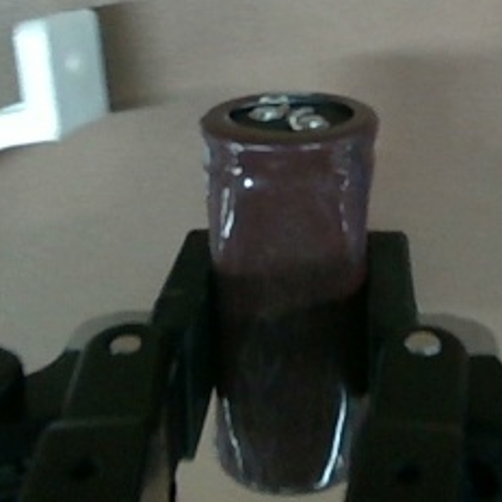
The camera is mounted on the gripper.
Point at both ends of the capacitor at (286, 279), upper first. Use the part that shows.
(287, 92) and (285, 492)
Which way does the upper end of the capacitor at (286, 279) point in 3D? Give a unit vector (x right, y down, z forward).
x=-0.02, y=-0.92, z=-0.40
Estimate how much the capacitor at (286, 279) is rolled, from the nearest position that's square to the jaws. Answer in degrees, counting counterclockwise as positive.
-2
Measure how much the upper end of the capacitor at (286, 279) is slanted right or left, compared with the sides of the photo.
0°
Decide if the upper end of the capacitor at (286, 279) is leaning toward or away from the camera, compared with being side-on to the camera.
Toward the camera
